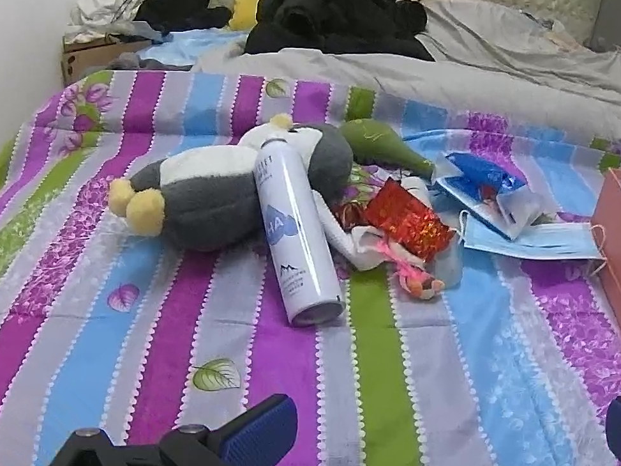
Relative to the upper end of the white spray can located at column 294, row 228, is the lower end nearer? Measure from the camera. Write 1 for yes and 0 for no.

1

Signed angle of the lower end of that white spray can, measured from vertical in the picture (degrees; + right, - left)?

13

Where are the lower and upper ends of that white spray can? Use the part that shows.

column 319, row 325 and column 273, row 131

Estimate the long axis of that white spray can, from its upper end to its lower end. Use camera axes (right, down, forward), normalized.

[0.22, 0.83, -0.51]

